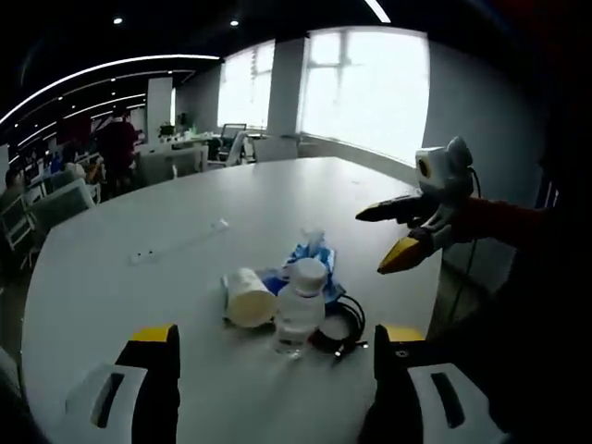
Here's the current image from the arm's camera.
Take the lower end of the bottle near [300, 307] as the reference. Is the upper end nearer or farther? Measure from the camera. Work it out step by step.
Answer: Ends: upper [312, 258]; lower [287, 356]
Axis, lower to upper (right, down, forward): [0.16, -0.95, -0.27]
Result: Nearer.
